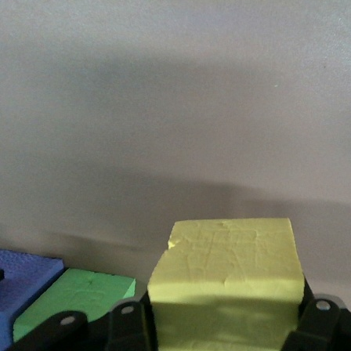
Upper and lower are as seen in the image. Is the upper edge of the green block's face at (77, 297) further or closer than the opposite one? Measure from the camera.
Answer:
Further.
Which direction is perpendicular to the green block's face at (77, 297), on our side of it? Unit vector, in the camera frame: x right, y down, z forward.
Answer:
[0.09, -0.94, -0.34]
